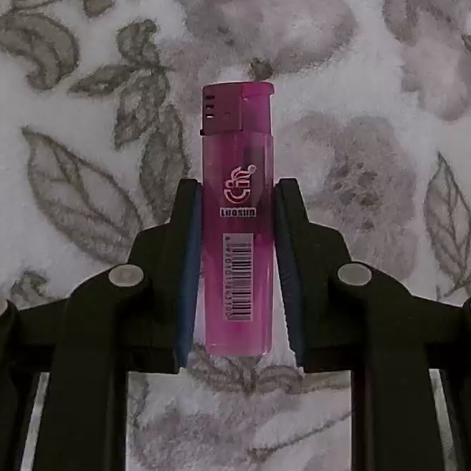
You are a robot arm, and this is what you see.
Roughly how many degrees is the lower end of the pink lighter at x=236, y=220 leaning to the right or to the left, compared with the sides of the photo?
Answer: to the left by 1°
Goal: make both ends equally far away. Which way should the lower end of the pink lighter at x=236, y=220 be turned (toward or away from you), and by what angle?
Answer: turn it toward me by 10°
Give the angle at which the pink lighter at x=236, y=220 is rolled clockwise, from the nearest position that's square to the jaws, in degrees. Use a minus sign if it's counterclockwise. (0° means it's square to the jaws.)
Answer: 1
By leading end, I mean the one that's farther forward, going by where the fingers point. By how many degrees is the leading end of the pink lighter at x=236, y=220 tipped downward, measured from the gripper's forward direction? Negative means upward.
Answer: -65
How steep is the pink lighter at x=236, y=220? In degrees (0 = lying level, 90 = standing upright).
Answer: 3°
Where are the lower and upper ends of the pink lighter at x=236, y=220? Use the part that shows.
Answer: x=234, y=358 and x=238, y=81
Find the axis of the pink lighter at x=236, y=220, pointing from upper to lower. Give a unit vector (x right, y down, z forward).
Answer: (-0.01, 0.98, 0.18)
